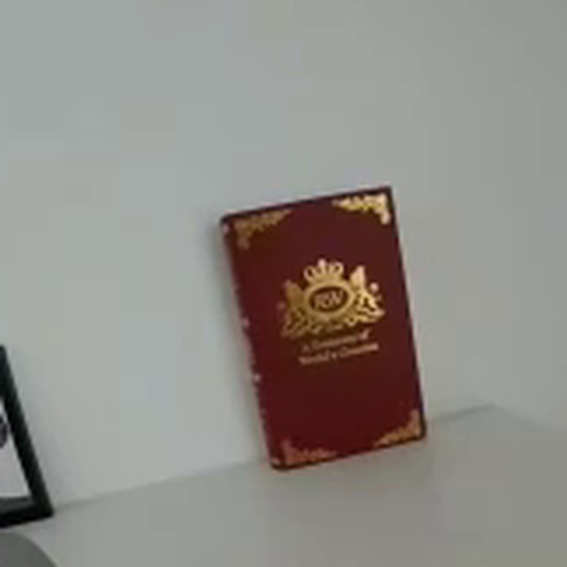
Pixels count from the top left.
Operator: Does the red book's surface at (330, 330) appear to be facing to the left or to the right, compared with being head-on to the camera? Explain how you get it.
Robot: Normal (right, down, forward): [0.07, 0.00, -1.00]
Result: Right
